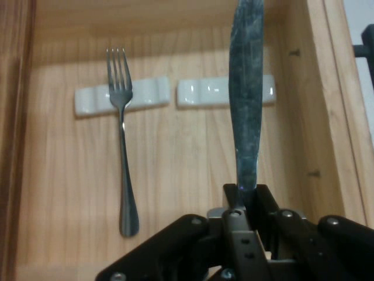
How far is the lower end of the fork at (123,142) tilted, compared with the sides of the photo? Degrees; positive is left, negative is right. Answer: -4
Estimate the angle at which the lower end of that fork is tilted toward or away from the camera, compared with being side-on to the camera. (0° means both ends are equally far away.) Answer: 13° toward
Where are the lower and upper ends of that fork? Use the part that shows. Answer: (129,236) and (117,48)
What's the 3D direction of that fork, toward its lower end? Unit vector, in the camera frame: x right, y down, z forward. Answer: (0.10, 0.97, -0.21)
